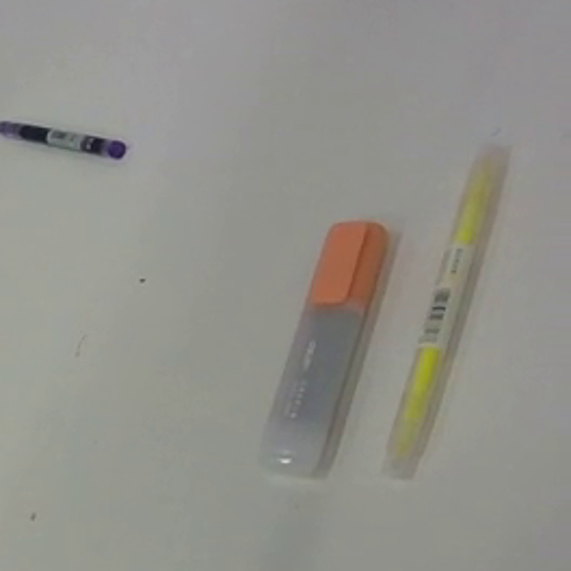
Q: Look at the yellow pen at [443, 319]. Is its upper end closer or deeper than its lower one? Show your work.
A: Ends: upper [492, 147]; lower [398, 475]
Axis, lower to upper (right, down, forward): (0.23, -0.81, 0.53)
Result: deeper
